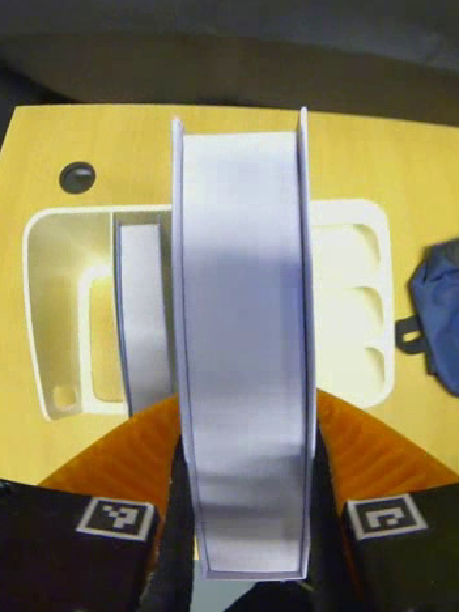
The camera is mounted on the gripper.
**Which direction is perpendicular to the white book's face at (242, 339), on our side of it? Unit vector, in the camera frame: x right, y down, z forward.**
(-0.03, 0.07, -1.00)

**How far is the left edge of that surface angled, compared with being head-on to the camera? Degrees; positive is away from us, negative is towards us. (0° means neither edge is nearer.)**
0

